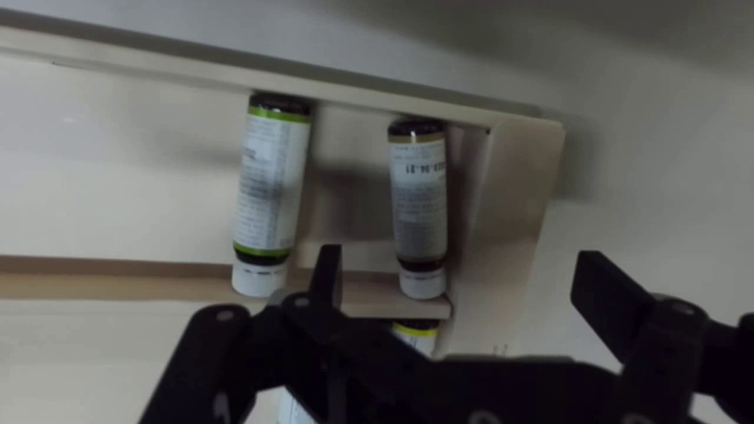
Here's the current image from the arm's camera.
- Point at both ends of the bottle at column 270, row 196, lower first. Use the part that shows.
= column 255, row 296 and column 284, row 95
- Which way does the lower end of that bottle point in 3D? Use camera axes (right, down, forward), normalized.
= x=-0.20, y=0.95, z=0.23
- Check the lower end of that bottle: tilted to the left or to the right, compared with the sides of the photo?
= Left
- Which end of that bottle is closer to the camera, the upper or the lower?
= Upper
